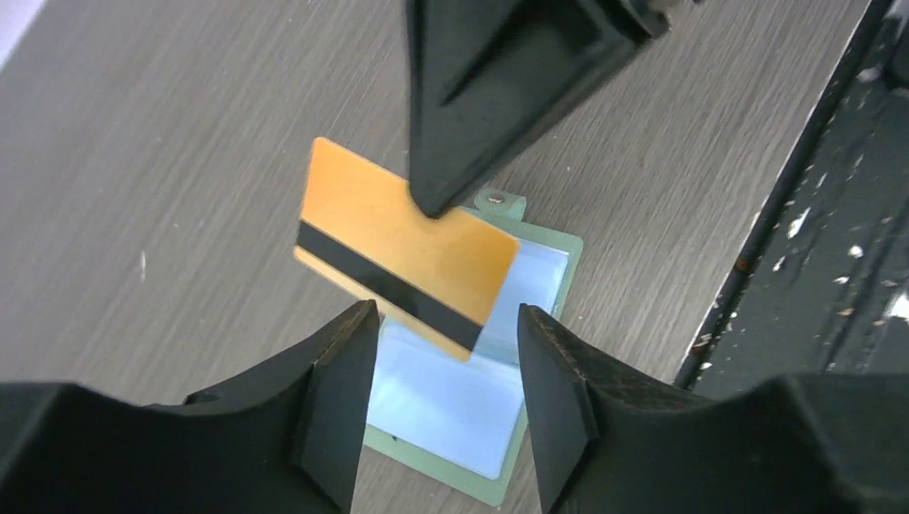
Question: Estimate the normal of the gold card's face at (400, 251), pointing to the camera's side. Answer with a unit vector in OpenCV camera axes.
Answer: x=-0.41, y=0.27, z=-0.87

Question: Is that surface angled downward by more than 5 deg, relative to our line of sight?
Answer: Yes

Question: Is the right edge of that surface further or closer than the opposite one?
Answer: Closer

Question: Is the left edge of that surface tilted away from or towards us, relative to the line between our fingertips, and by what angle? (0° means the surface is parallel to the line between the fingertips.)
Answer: 24 deg away

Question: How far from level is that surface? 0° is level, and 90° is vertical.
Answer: 31 deg

